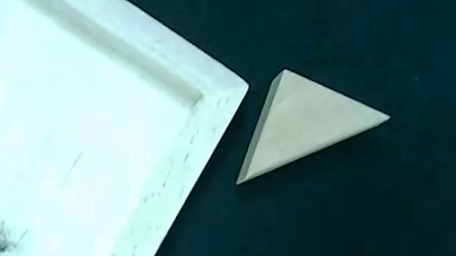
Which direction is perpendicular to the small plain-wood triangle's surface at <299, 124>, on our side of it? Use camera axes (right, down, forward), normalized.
(0.29, -0.28, -0.91)
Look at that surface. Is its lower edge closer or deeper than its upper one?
Closer
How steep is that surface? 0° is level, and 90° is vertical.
4 deg
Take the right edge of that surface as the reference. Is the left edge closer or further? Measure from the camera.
Closer
